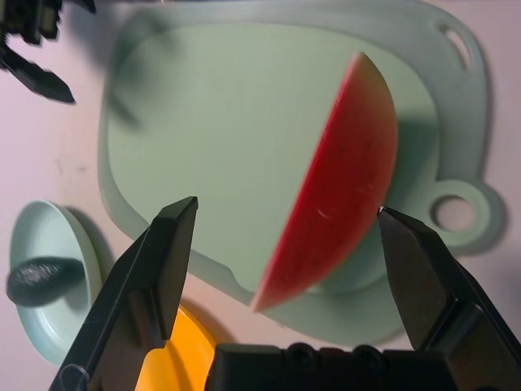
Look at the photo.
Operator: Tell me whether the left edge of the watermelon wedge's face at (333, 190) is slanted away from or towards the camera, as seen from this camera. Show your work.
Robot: Normal (right, down, forward): x=0.46, y=0.41, z=-0.79
Result: Towards
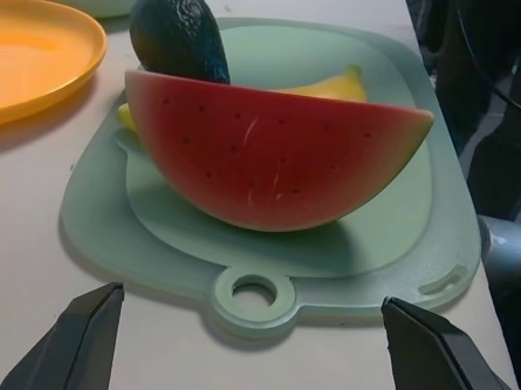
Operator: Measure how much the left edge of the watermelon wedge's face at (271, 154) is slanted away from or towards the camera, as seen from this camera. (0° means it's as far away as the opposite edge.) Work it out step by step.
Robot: Normal (right, down, forward): x=-0.25, y=0.24, z=-0.94
Result: 13° away
